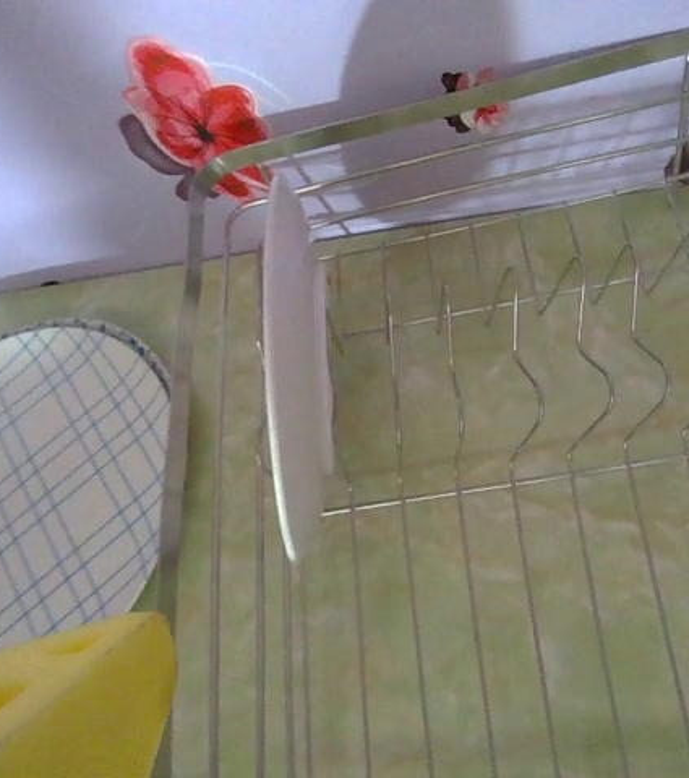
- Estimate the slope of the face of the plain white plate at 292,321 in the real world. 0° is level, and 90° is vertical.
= 87 degrees.
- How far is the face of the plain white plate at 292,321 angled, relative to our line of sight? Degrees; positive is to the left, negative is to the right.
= -71
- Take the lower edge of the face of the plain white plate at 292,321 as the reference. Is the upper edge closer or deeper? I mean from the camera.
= Deeper.
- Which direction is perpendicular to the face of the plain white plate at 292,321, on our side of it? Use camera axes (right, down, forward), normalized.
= x=0.96, y=-0.13, z=-0.27
